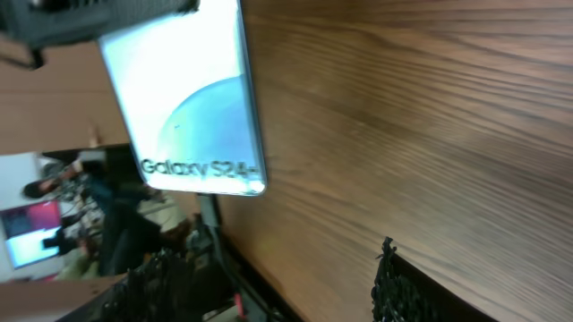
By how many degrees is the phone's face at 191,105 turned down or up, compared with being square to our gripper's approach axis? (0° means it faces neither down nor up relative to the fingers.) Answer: 1° down
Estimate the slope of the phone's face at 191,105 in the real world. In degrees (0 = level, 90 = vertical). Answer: 33°
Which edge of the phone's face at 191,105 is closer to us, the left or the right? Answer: Right
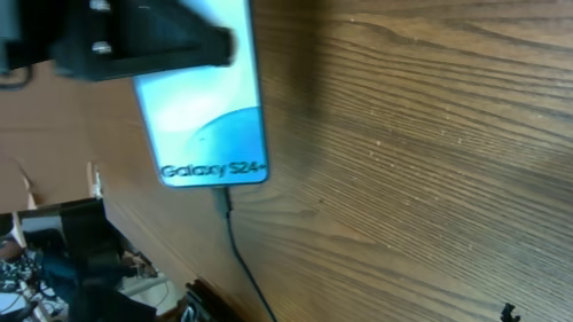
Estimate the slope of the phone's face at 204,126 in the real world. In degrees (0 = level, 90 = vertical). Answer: 45°
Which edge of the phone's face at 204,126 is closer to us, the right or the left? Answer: Right
